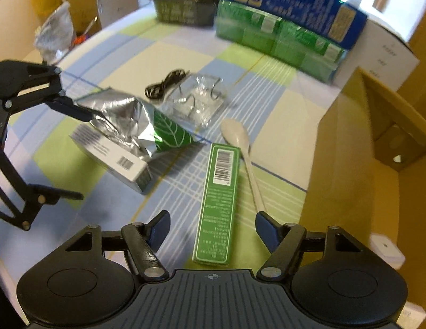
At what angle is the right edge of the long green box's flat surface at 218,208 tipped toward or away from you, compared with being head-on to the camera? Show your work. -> Normal (right, down, forward): x=0.08, y=-0.47, z=-0.88
Result: 6° away
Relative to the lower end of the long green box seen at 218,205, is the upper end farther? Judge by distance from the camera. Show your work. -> Ends: upper 226,144; lower 210,265
Axis, lower to upper (right, down, forward): x=0.13, y=-0.87, z=0.47
Result: yes
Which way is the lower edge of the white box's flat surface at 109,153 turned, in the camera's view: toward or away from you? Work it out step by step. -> Normal (right, down, forward): x=0.07, y=-0.42, z=-0.90
Result: toward
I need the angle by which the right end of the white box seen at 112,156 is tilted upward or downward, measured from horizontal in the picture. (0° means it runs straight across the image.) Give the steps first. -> Ends: right 151,183; left 74,127
Result: 36° down
